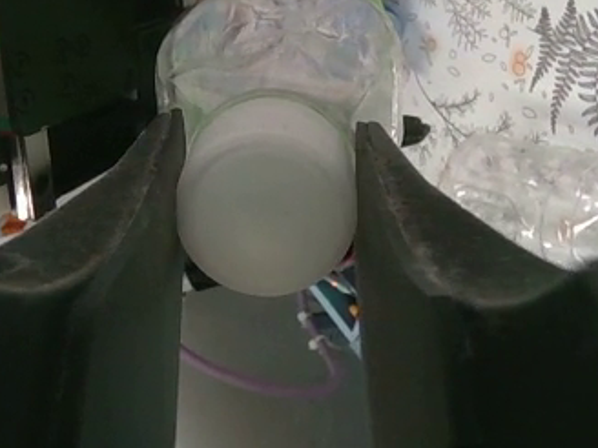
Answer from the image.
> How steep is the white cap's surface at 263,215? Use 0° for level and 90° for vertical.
65°
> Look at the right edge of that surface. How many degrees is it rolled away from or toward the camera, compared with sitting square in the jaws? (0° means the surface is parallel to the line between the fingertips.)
Away by 4°
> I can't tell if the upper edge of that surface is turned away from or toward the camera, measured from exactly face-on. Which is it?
Toward
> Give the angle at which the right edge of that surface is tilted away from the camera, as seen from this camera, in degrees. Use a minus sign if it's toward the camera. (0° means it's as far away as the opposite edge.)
2
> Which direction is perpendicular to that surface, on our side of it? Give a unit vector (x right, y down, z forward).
(0.08, 0.40, -0.91)
